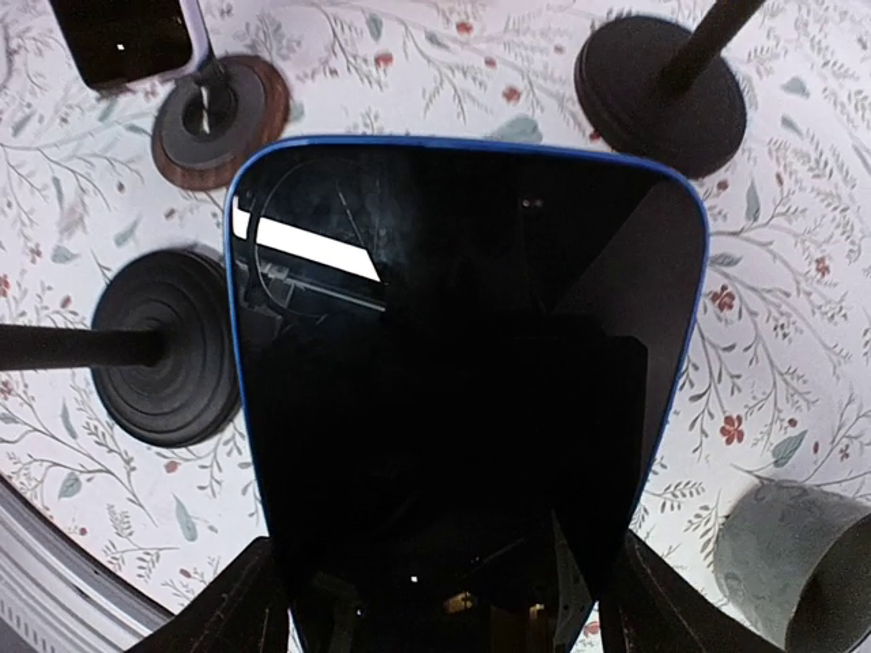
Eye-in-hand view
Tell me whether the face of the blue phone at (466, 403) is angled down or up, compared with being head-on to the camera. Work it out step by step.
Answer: Normal (right, down, forward): [0.00, 0.30, -0.95]
Result: Down
